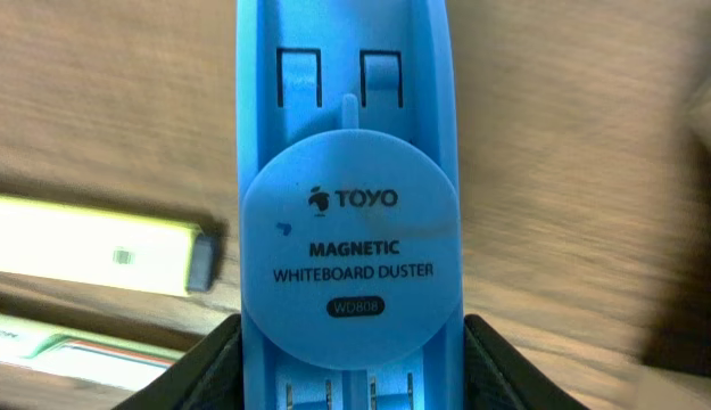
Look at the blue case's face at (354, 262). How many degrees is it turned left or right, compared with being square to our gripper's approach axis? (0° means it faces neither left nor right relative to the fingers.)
Right by 6°.

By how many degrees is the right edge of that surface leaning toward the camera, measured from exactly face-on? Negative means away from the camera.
-6

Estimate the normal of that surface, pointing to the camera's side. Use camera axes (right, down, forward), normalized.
(0.11, -0.03, -0.99)

